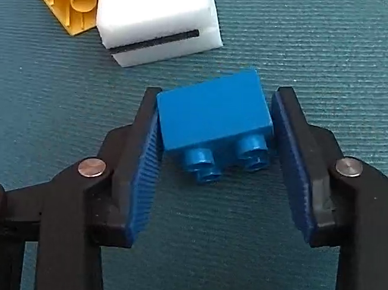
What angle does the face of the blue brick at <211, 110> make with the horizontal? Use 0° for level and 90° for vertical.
2 deg

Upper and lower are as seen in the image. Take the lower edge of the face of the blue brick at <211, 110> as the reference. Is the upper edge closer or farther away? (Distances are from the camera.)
Farther away

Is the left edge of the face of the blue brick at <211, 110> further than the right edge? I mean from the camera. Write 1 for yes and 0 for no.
1

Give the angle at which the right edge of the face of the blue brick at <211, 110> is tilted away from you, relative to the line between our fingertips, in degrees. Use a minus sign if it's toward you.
-11

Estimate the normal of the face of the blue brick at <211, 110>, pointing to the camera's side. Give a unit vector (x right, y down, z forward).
[-0.24, -0.32, -0.92]

